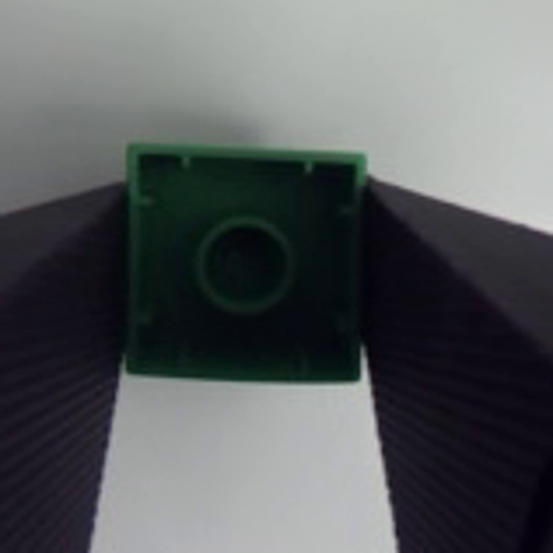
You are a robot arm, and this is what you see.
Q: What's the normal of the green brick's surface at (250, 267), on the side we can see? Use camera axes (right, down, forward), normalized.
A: [0.04, 0.20, -0.98]
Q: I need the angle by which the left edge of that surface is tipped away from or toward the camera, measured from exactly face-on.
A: 0 deg
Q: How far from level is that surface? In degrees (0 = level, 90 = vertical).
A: 5 deg
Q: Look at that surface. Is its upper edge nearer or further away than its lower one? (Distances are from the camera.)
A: nearer
